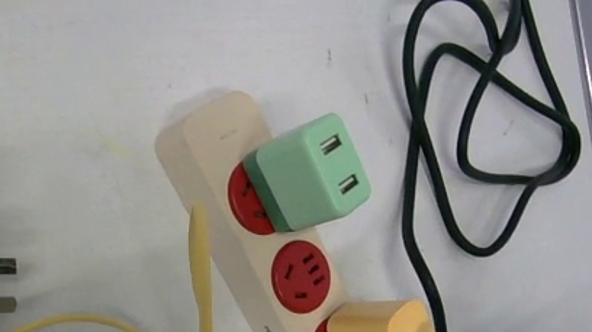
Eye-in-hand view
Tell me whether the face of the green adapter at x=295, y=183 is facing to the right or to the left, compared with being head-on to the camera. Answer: left
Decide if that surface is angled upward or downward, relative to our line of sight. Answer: down
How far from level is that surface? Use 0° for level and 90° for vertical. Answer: 87°
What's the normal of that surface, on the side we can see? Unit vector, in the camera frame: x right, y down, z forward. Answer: (-0.63, 0.36, -0.69)
